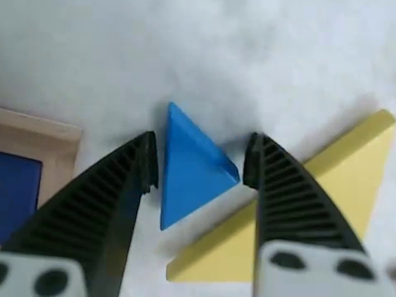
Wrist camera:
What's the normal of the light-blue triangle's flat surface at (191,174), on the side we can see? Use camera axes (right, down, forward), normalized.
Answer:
[0.01, 0.55, -0.84]
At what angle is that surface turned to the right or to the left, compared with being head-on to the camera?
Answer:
1 degree left.
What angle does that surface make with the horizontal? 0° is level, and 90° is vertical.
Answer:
0 degrees.
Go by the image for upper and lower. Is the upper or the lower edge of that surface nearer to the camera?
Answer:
Upper.
